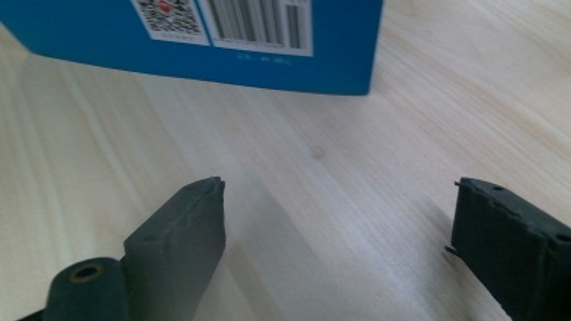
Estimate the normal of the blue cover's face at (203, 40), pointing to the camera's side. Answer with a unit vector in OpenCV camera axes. (-0.25, 0.84, -0.49)
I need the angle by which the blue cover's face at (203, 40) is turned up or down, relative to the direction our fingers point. 44 degrees down
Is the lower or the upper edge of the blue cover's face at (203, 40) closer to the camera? the upper edge
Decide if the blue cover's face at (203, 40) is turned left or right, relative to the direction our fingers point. left
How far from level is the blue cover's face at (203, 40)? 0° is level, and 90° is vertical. 89 degrees
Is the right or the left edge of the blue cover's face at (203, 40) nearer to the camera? the right edge
